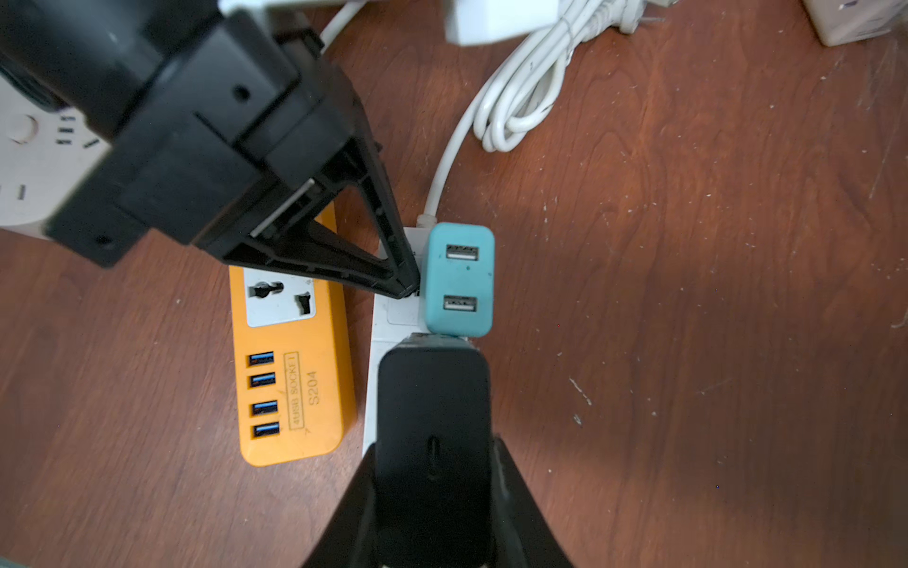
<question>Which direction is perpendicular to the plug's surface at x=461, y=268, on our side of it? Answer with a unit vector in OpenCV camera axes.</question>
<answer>x=0.10, y=-0.07, z=-0.99</answer>
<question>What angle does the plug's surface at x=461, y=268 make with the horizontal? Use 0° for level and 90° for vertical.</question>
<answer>4 deg</answer>
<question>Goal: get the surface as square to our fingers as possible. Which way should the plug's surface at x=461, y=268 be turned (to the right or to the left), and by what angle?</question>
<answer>Turn it 4 deg to the left</answer>
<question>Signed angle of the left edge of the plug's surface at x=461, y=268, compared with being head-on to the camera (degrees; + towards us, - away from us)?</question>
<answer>7</answer>
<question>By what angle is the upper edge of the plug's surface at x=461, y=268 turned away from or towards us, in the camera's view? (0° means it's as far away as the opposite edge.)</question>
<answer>7 deg away from us</answer>
